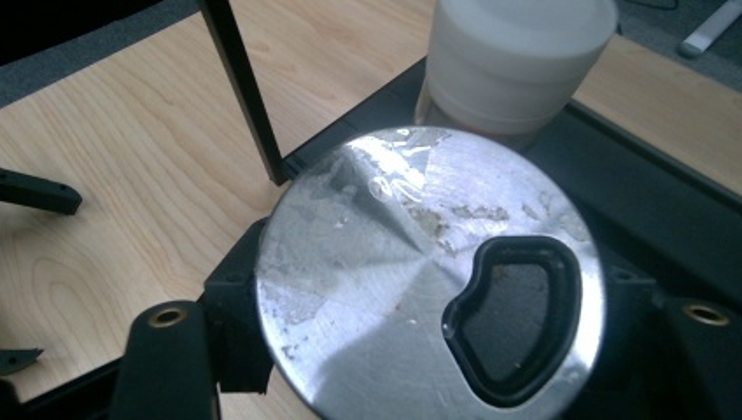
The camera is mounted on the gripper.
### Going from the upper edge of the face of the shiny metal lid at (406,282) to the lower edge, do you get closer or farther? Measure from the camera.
closer

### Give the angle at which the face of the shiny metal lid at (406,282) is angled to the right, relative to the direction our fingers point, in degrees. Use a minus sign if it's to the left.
0

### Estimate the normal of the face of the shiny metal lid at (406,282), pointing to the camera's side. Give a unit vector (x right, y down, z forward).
[0.00, -0.36, -0.93]

